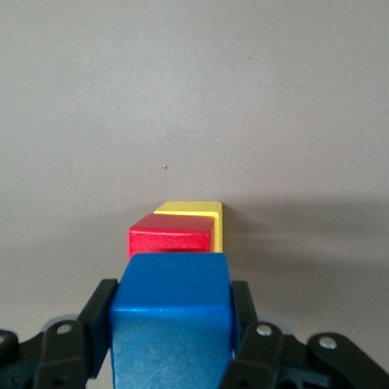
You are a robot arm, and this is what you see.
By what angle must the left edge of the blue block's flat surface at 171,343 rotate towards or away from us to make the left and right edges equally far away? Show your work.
Normal (right, down, forward): (-0.01, 0.12, -0.99)
Result: turn it towards us by 5 deg

